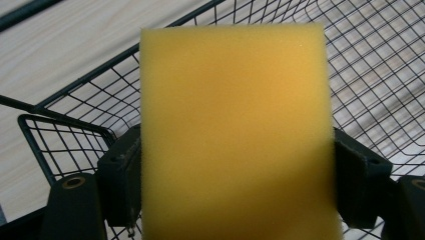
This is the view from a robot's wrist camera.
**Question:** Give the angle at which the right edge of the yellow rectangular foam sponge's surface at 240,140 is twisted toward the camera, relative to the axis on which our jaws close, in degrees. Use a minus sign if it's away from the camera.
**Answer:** -2

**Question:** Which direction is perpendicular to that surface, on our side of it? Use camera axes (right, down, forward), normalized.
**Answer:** x=0.03, y=-0.04, z=-1.00

